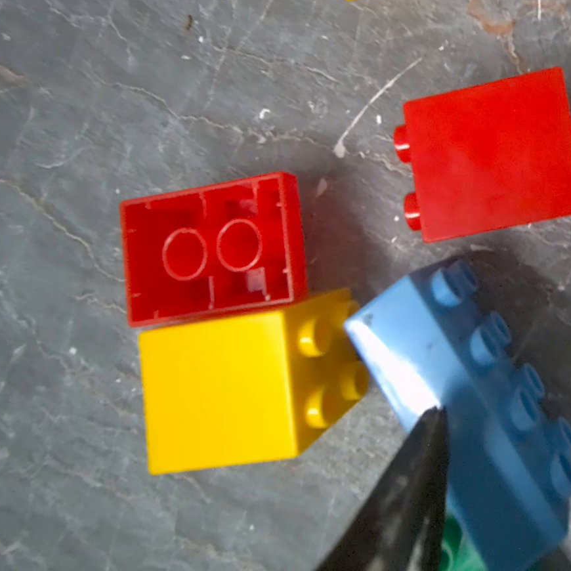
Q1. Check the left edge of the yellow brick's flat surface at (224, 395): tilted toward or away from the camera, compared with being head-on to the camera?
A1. Away

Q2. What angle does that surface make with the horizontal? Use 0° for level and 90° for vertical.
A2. 1 degree

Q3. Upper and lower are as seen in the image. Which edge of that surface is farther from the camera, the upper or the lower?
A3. Lower

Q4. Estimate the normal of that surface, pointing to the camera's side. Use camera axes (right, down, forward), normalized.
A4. (-0.56, 0.13, -0.82)

